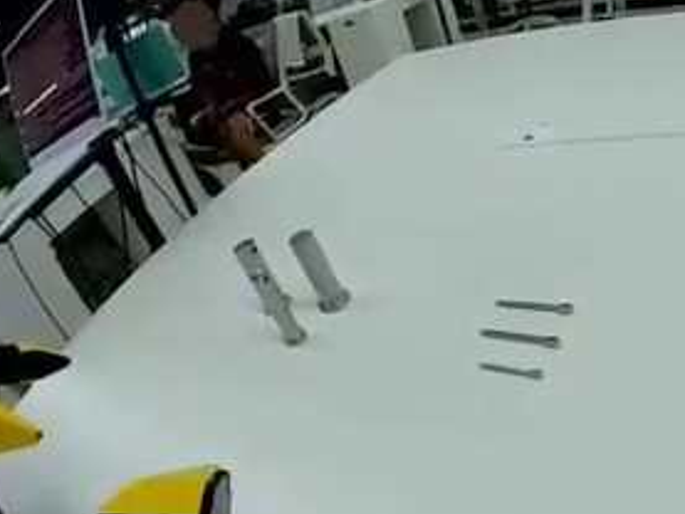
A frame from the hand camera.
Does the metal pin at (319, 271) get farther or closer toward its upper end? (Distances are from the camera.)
closer

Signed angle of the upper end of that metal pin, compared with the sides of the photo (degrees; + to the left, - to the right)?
27

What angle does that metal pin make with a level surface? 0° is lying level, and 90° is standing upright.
88°

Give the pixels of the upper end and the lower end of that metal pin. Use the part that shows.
(299, 231) and (339, 310)

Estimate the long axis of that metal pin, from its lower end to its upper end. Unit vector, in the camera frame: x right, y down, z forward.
(-0.40, -0.81, -0.42)

